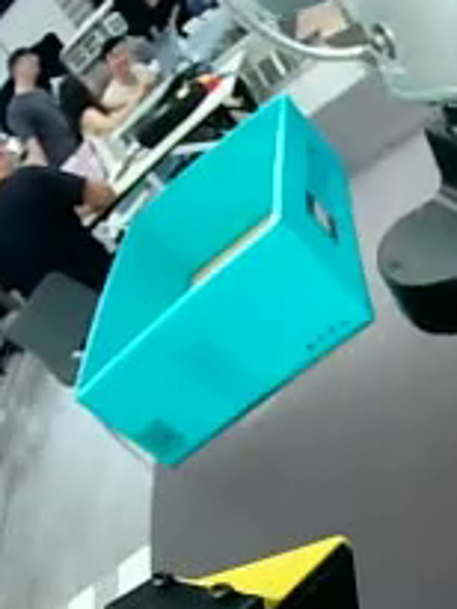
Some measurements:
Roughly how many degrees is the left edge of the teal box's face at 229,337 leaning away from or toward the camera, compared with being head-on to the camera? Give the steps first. Normal (right, down, forward): [-0.02, 0.59, -0.80]
Result: 1° away.
